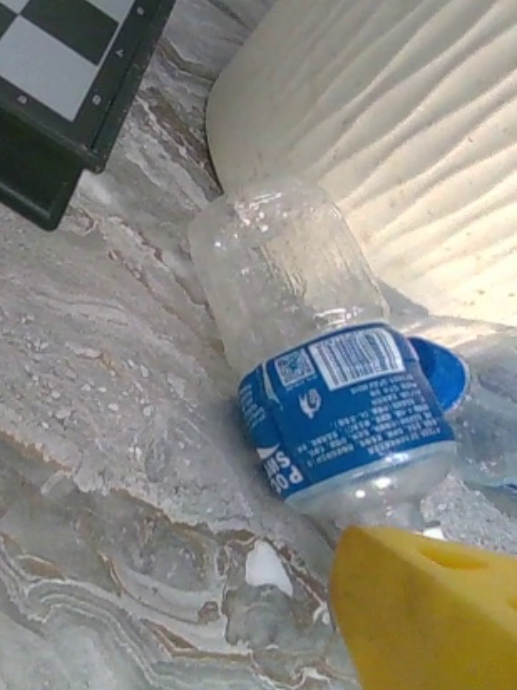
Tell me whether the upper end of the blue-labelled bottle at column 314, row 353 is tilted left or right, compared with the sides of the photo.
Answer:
Left.
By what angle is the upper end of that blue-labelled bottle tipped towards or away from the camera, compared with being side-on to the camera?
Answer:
17 deg away from the camera.
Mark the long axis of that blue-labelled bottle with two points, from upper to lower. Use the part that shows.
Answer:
column 244, row 188 and column 392, row 536
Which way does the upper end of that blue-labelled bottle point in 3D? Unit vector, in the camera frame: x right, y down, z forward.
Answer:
(-0.32, -0.89, 0.31)
